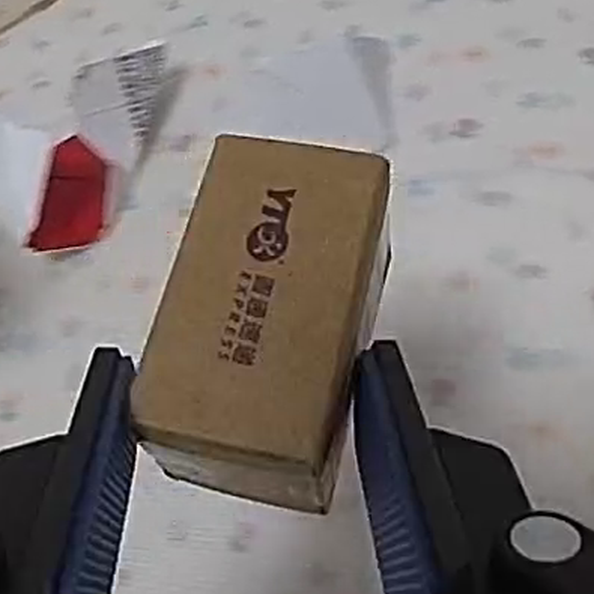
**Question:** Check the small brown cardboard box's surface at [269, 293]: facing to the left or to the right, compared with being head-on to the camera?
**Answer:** To the left

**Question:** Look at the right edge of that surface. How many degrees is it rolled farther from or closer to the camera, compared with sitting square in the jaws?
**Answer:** 10° closer to the camera

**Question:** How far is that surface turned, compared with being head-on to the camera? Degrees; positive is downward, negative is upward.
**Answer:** -26

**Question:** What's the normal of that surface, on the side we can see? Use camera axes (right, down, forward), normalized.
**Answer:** x=-0.11, y=-0.43, z=-0.89

